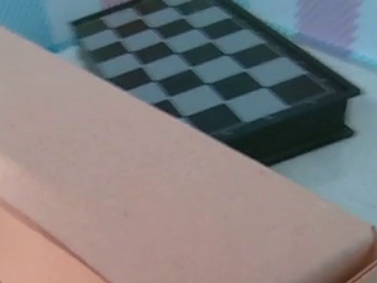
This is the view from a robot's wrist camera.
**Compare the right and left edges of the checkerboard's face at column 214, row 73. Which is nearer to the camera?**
right

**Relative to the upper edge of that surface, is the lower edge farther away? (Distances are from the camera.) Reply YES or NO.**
NO

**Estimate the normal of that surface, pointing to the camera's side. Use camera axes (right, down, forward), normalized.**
(-0.12, -0.83, -0.55)

